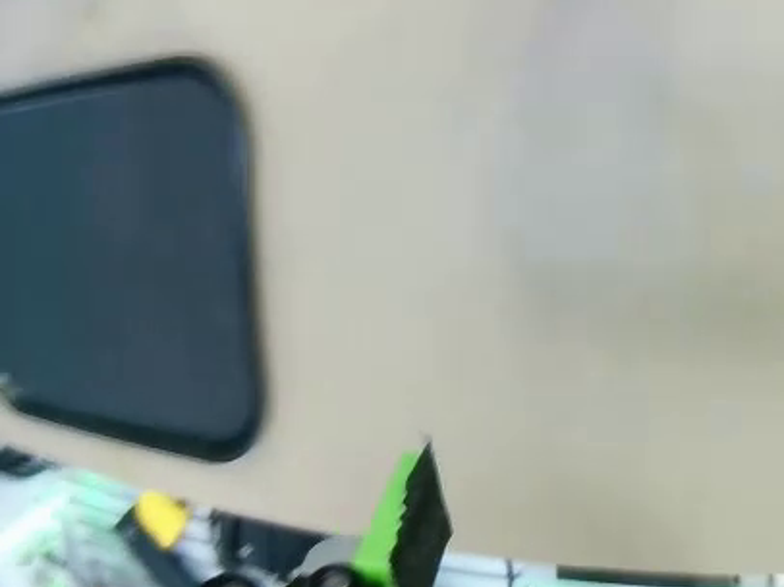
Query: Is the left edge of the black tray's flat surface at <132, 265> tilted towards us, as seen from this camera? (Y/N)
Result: N
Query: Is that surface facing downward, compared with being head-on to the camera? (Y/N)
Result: Y
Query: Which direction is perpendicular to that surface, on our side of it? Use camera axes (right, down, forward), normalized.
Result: x=-0.40, y=0.23, z=-0.89
